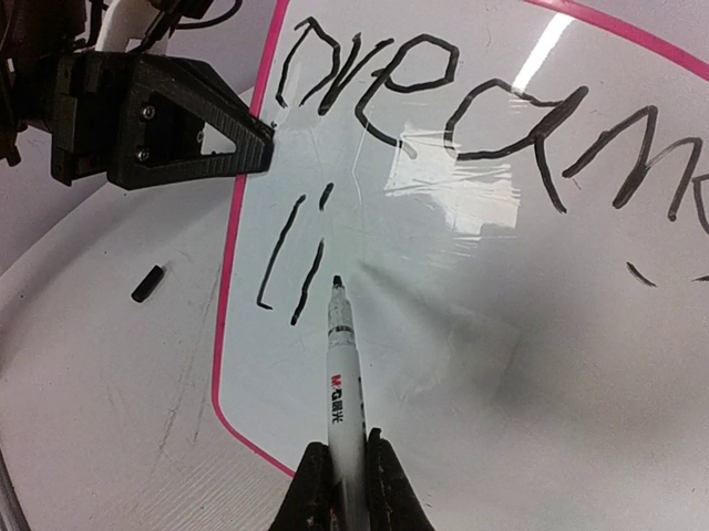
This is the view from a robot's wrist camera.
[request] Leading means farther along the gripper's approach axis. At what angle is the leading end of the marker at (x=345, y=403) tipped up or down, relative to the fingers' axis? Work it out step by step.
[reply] Ends: upper (x=339, y=275); lower (x=352, y=530)
Axis, lower to upper (right, down, forward): x=-0.06, y=-0.64, z=0.77
Fingers: x=-0.02, y=-0.45, z=0.90
Result: 13 deg up
